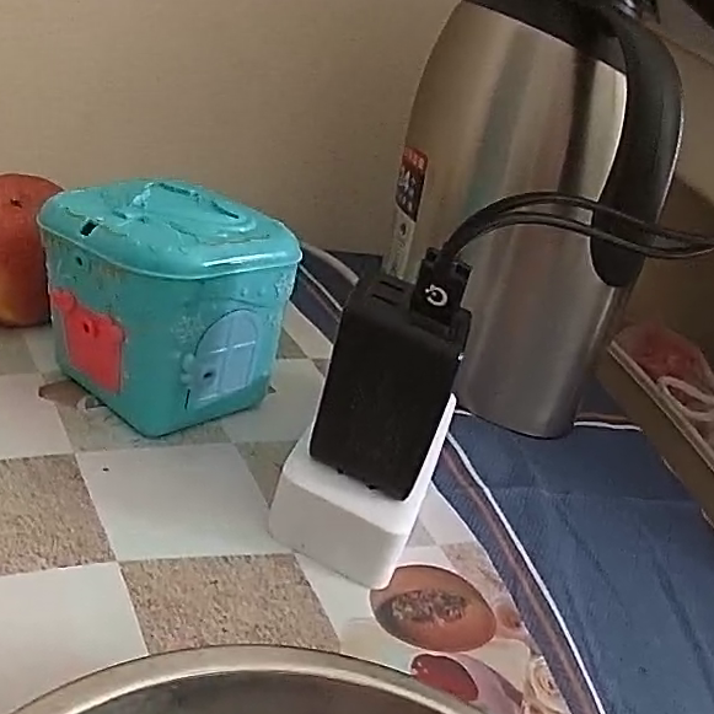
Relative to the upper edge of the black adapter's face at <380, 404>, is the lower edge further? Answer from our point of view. yes
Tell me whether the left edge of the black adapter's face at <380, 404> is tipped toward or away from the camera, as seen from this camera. away from the camera
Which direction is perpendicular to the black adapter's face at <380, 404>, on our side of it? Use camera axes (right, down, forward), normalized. x=-0.21, y=0.43, z=-0.88
